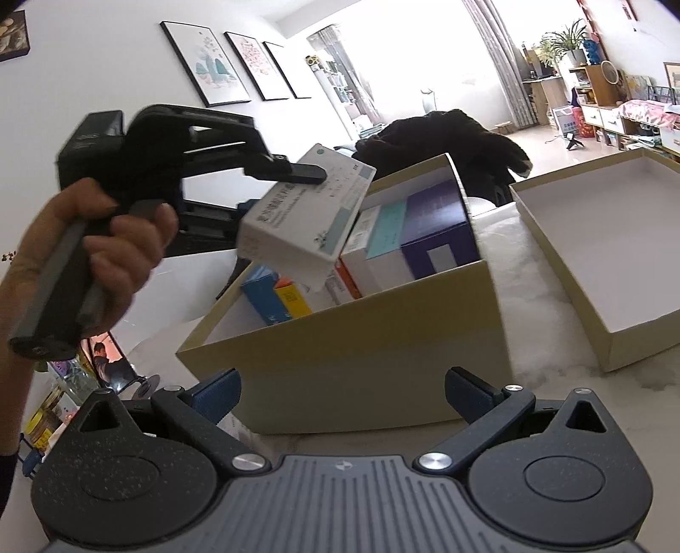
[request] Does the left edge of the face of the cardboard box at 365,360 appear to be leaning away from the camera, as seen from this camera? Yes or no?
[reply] Yes.
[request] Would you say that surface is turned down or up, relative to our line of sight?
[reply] Down.
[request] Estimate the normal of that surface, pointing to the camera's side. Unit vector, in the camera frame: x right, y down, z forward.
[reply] (-0.24, 0.52, -0.82)
